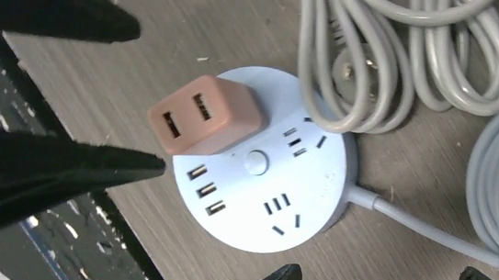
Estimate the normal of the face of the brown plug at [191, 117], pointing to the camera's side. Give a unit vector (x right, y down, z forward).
x=-0.44, y=-0.02, z=-0.90
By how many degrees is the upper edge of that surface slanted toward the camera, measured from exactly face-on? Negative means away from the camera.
-4
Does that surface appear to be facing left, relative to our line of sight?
yep
